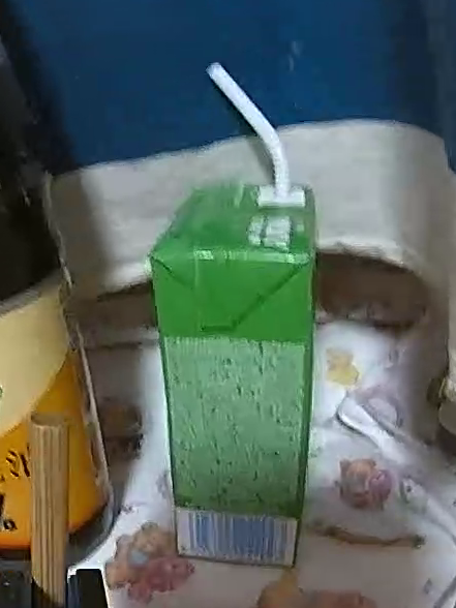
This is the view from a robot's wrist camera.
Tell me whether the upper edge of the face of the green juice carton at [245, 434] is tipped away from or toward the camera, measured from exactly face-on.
Toward

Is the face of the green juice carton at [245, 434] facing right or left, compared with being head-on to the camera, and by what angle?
Left by 7°

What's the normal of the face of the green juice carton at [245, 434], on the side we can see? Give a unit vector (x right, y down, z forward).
x=-0.11, y=0.42, z=-0.90

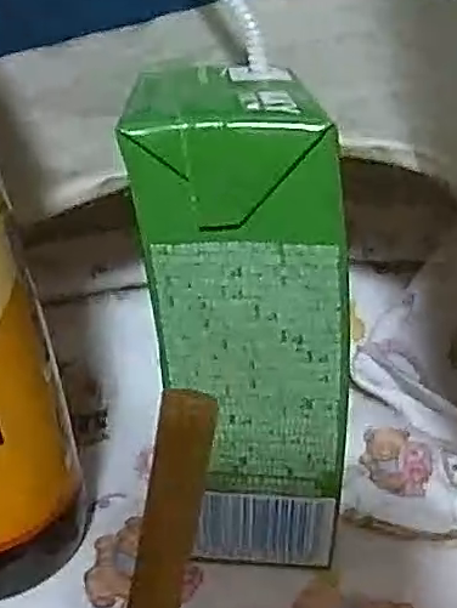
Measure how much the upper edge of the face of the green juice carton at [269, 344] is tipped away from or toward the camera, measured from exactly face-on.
Toward by 29°

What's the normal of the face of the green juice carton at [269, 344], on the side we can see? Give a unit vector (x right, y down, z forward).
x=0.02, y=0.43, z=-0.90

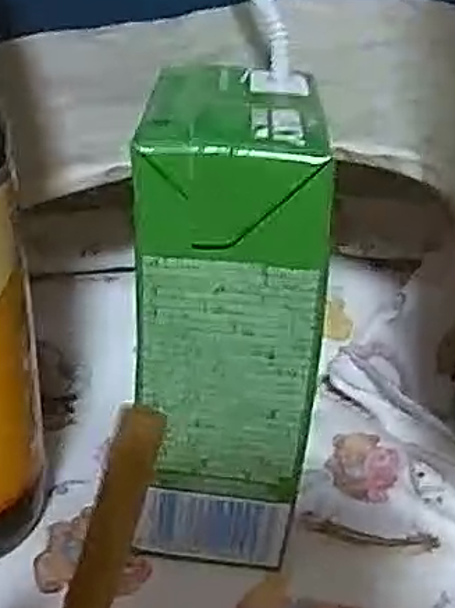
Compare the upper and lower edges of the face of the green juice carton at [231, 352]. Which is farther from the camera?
Lower

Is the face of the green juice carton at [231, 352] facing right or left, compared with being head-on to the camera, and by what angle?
Left by 3°

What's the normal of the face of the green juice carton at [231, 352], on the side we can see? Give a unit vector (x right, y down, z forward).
x=-0.04, y=0.48, z=-0.88

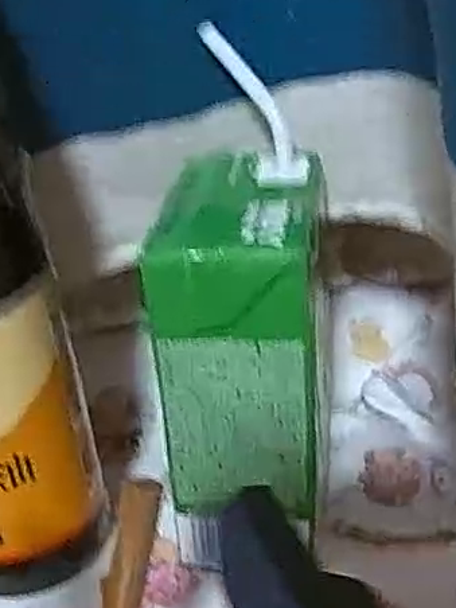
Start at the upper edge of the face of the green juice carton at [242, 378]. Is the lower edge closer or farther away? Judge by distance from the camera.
Farther away

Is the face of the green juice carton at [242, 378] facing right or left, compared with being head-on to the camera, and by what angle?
Left by 9°

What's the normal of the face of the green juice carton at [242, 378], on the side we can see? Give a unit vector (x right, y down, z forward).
x=-0.13, y=0.50, z=-0.86

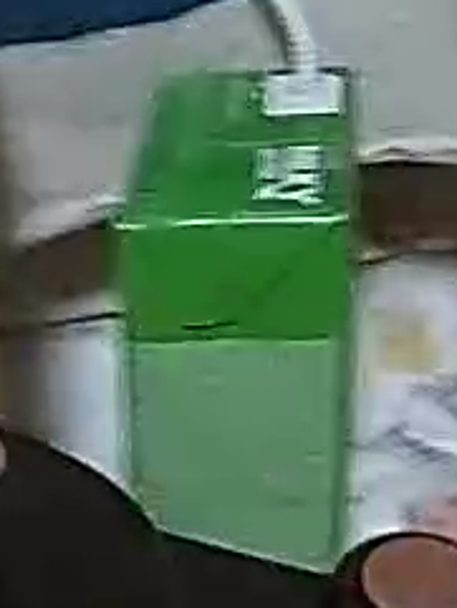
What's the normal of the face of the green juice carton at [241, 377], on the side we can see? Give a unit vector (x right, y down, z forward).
x=-0.04, y=0.49, z=-0.87

